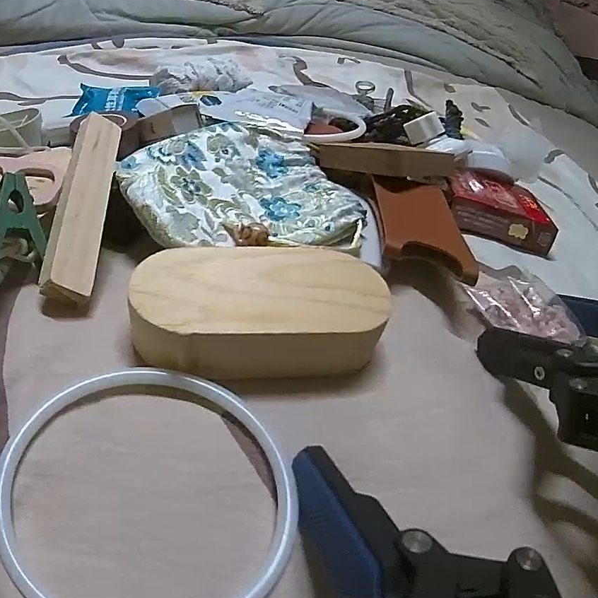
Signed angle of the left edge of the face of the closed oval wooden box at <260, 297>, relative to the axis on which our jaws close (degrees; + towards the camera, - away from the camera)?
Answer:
-4
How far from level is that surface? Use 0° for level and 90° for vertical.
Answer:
2 degrees
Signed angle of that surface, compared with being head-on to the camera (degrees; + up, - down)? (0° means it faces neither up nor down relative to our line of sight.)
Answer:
46
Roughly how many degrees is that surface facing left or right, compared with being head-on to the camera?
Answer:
Right by 12 degrees
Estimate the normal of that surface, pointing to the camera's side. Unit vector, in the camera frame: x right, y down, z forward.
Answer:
x=0.21, y=-0.71, z=-0.68
